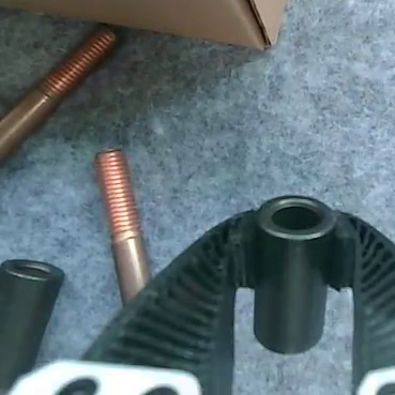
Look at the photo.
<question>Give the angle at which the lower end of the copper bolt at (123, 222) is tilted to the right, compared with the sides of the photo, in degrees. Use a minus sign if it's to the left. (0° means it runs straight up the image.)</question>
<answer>12</answer>
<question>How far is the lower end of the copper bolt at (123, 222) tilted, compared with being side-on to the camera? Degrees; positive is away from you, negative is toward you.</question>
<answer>-10</answer>
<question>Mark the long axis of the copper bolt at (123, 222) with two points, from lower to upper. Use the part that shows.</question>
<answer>(138, 298) and (107, 149)</answer>
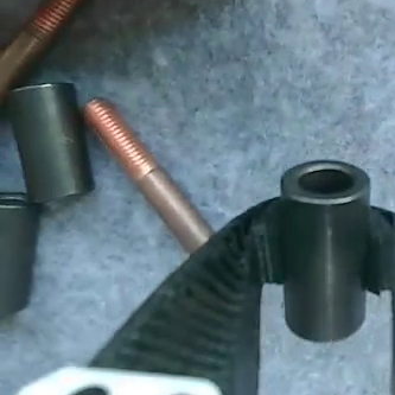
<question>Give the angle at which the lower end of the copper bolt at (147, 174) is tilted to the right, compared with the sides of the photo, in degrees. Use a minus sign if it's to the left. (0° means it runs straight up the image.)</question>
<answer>39</answer>
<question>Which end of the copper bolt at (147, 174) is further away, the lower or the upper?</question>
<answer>The upper end.</answer>
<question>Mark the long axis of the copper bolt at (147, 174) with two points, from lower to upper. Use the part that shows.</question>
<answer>(203, 244) and (89, 101)</answer>
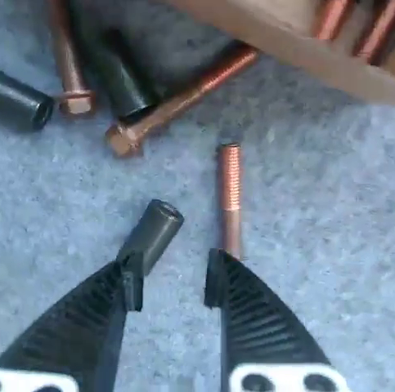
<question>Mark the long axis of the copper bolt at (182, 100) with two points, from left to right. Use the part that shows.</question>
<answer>(112, 149) and (256, 47)</answer>
